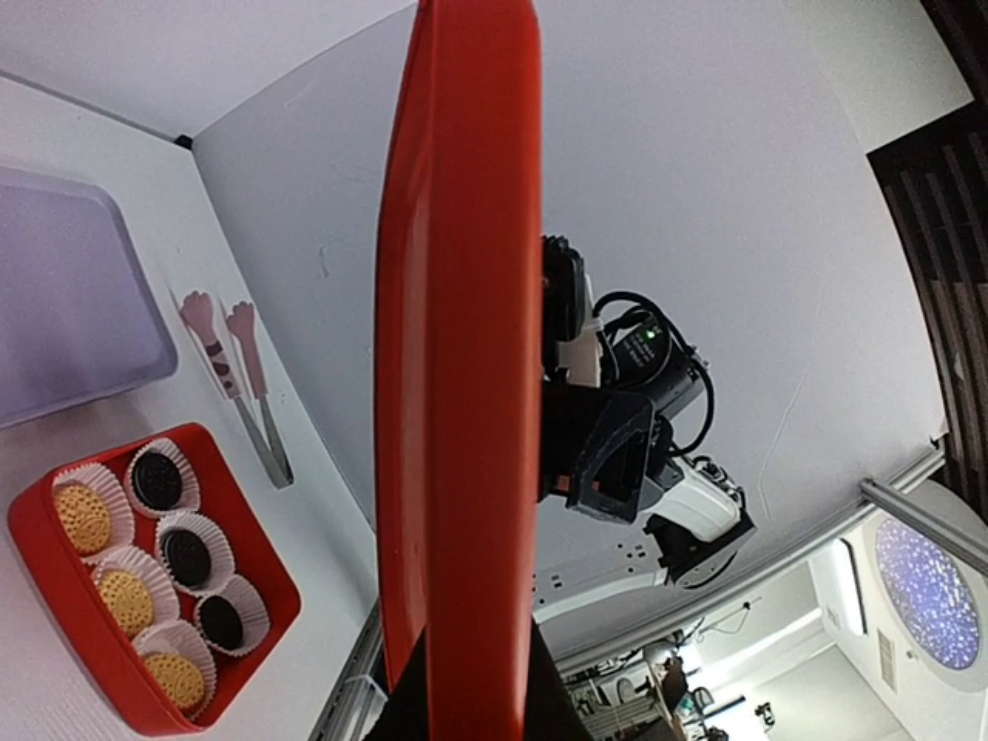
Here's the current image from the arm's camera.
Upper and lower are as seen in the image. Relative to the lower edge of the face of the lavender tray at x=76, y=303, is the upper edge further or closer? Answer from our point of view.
Further
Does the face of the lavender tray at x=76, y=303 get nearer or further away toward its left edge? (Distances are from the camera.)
Nearer
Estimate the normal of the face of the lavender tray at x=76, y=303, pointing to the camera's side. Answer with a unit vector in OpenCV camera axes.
[0.89, -0.44, -0.10]
